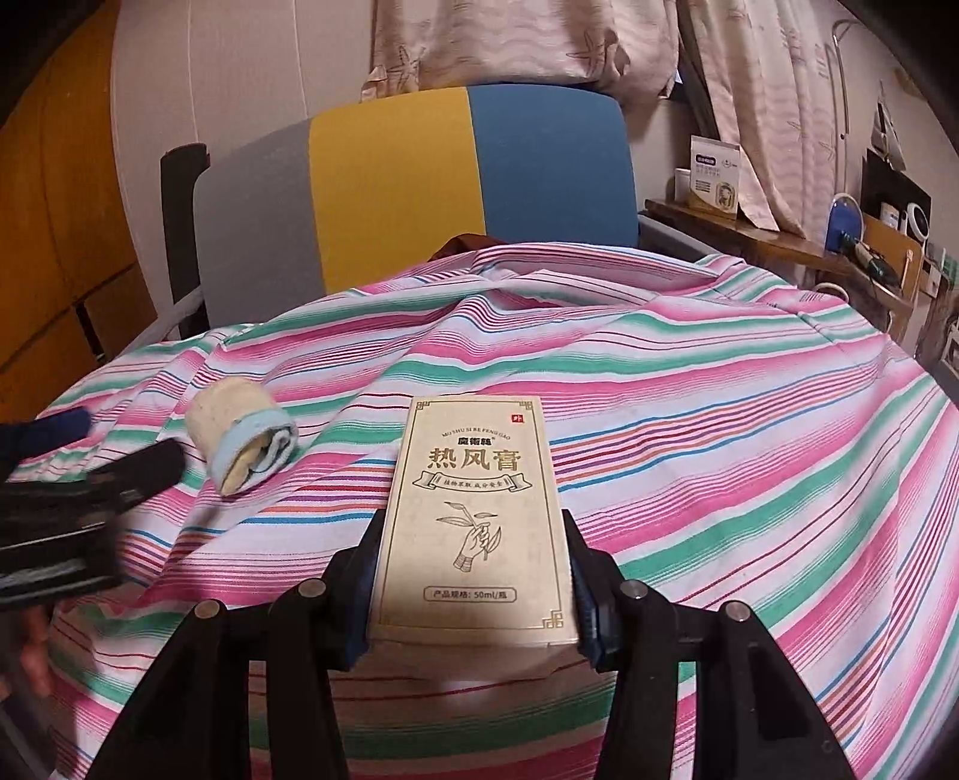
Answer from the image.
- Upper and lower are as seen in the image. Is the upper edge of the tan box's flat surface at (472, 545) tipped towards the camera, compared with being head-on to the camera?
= nope
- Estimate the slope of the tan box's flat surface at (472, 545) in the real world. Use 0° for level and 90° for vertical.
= 4°
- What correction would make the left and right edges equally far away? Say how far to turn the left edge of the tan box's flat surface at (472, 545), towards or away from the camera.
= 0°
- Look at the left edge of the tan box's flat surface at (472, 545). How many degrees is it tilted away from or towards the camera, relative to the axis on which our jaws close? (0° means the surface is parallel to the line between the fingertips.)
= 0°
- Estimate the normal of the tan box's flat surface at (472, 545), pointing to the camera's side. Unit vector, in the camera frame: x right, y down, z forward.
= (0.02, -0.80, -0.59)
